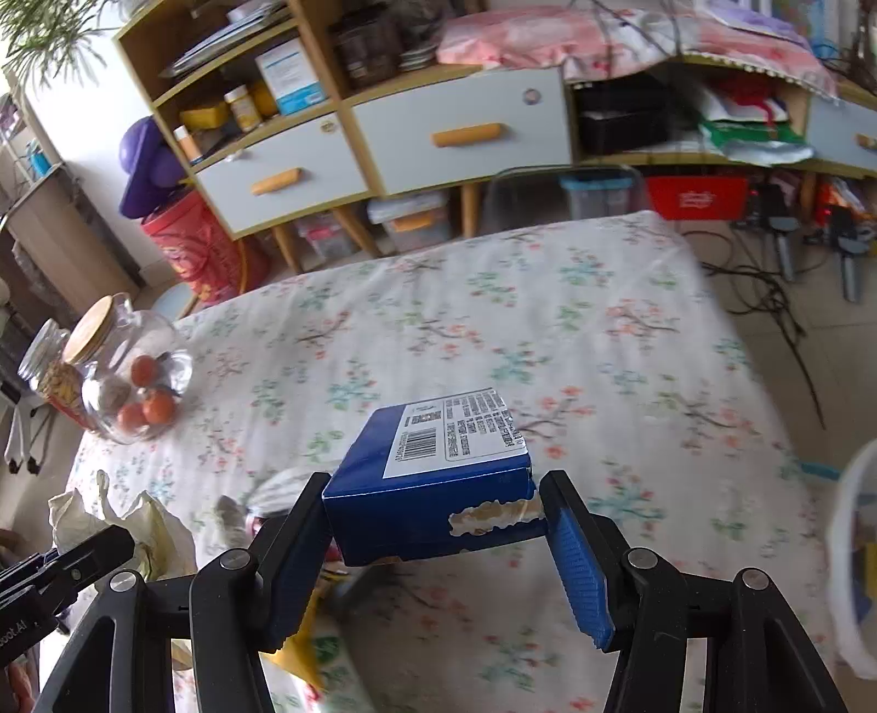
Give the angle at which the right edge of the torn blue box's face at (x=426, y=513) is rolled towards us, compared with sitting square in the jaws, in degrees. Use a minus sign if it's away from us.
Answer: 1
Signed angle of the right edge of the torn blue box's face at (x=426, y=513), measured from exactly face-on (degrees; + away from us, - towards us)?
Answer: -3
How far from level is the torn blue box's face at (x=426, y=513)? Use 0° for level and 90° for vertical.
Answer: 51°
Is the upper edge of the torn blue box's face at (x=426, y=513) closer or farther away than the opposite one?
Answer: Closer
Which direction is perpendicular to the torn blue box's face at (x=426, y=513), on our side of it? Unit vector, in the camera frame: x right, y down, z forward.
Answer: x=-0.01, y=0.18, z=-0.98
